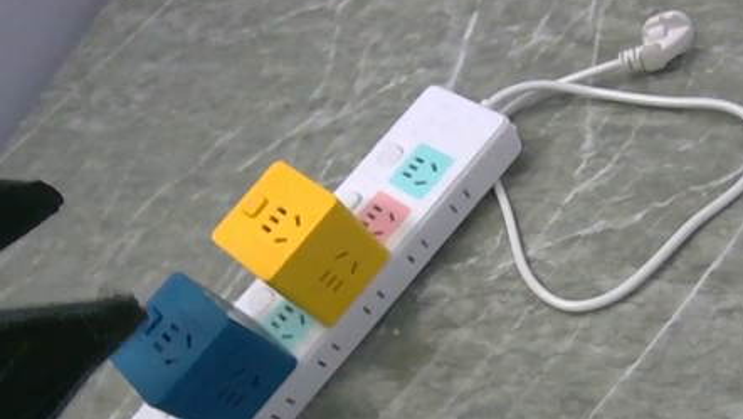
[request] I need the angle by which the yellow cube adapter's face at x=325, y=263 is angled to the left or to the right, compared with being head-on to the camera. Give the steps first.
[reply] Normal (right, down, forward): x=0.56, y=0.38, z=-0.73
Result: To the right by 35 degrees
